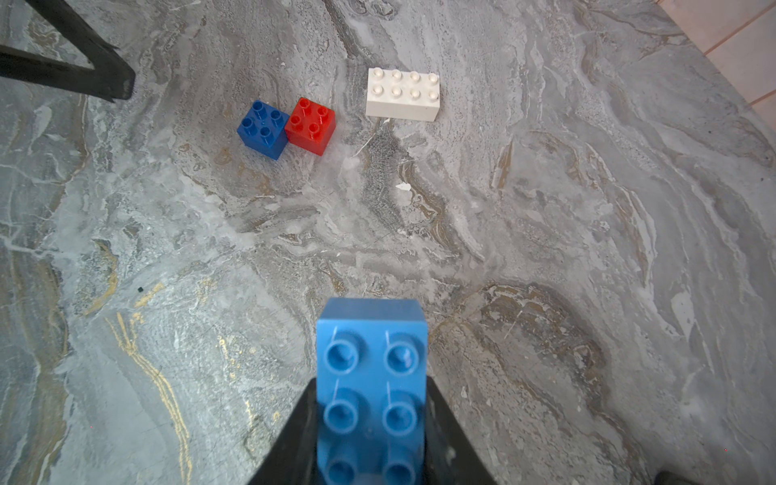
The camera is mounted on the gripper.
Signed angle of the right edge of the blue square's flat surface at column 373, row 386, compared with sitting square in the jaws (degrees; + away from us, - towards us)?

3

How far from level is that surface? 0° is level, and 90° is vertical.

13 degrees

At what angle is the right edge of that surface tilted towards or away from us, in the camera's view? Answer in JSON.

{"direction": "away", "degrees": 3}

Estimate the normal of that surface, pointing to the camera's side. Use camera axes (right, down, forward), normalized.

(0.10, -0.01, -1.00)

